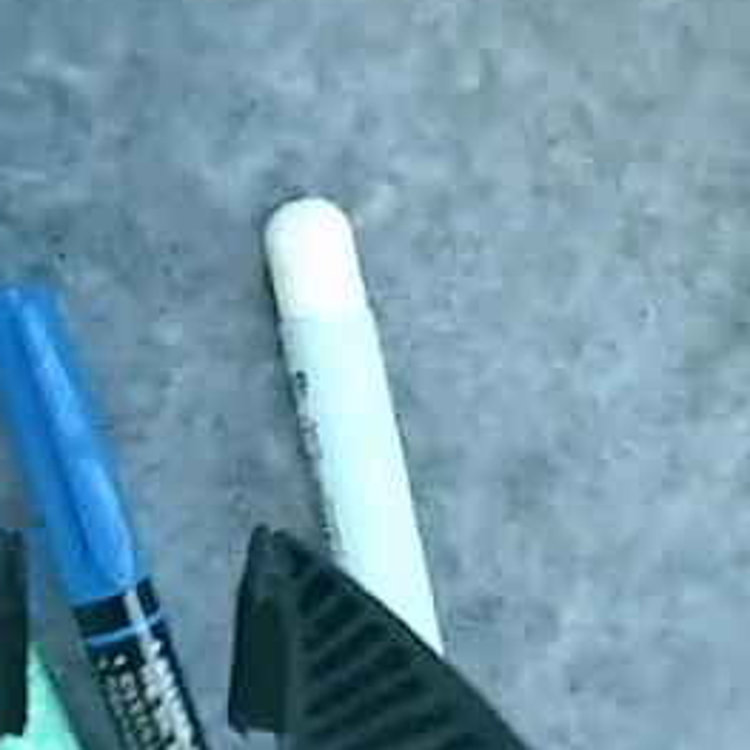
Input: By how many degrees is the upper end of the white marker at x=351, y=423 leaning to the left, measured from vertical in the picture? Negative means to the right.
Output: 14
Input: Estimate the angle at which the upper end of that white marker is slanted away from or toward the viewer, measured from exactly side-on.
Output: toward the viewer by 4 deg
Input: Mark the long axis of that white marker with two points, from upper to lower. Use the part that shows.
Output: x=297, y=201 and x=407, y=655
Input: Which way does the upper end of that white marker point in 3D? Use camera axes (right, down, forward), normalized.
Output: (-0.23, -0.97, -0.04)
